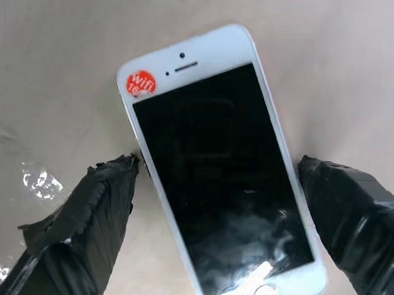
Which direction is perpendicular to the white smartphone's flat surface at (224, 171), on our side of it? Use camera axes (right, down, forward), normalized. [0.02, 0.02, -1.00]
